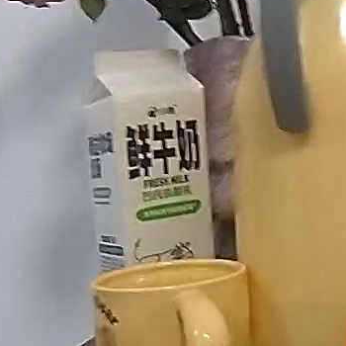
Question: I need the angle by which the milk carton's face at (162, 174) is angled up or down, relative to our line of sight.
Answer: 2° up

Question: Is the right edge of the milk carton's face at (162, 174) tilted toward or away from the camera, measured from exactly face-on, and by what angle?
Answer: 22° away

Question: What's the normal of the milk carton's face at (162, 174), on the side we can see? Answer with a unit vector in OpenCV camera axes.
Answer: (0.38, -0.03, -0.92)

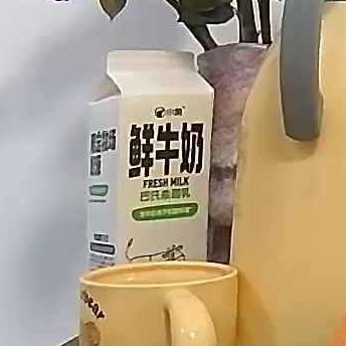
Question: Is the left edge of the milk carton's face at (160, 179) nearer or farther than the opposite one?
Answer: nearer

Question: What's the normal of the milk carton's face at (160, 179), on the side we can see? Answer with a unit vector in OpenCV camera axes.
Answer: (0.39, -0.01, -0.92)

